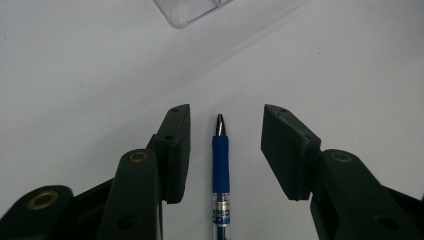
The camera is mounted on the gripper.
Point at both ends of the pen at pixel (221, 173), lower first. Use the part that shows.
(221, 239) and (220, 114)
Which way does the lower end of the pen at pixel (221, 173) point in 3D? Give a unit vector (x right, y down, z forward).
(0.00, 0.98, -0.21)
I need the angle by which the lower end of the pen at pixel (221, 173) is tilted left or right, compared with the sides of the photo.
0 deg
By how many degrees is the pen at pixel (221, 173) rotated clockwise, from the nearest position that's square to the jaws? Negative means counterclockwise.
0
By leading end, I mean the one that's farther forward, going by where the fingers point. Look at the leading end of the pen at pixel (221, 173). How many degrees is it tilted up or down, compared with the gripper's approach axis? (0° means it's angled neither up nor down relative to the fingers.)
up by 60 deg
